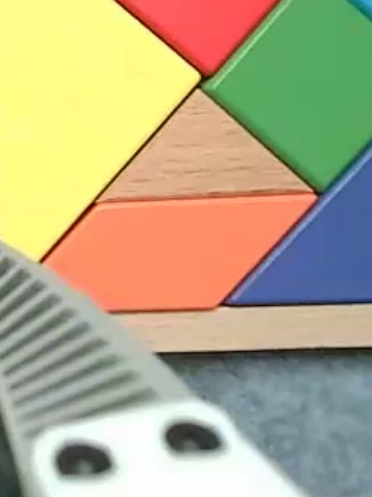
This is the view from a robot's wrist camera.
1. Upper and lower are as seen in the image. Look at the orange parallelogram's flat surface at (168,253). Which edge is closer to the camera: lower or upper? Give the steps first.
Normal (right, down, forward): (0.23, 0.21, -0.95)
Result: Upper
